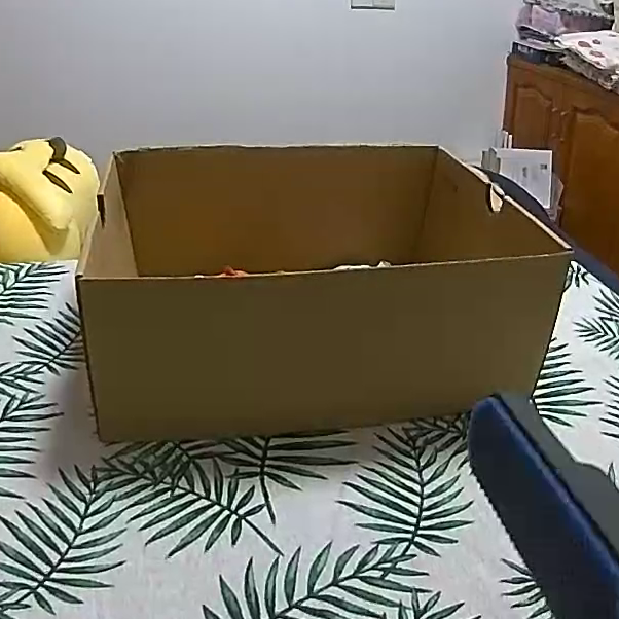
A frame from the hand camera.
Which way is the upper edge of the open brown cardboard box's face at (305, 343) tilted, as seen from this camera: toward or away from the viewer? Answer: Toward.
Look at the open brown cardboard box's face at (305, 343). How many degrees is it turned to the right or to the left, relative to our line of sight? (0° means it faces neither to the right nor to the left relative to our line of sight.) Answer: 15° right.
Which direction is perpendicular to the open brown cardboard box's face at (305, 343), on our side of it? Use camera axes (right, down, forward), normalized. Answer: (0.21, 0.55, -0.81)
